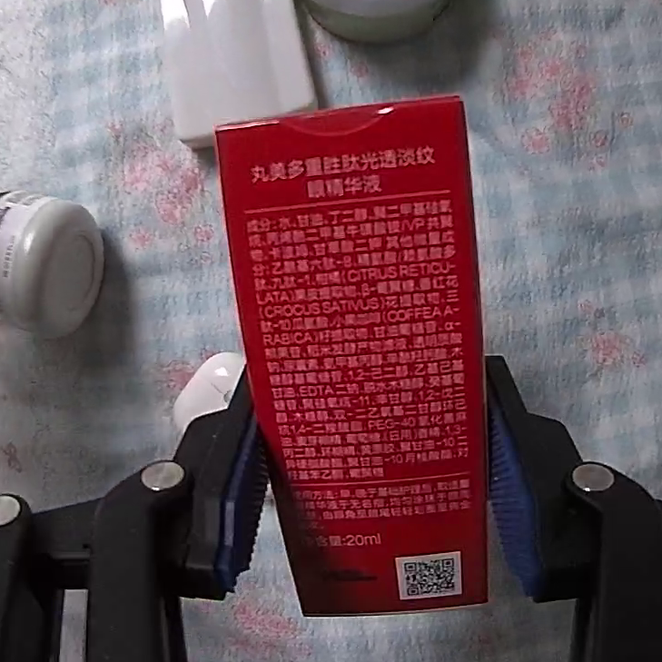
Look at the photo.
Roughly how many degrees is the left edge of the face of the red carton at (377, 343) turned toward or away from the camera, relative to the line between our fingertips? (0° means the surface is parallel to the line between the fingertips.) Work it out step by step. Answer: Normal (right, down, forward): x=-0.10, y=0.28, z=-0.96
Line between the fingertips: x=1.00, y=0.01, z=-0.07
Result: 2° away.
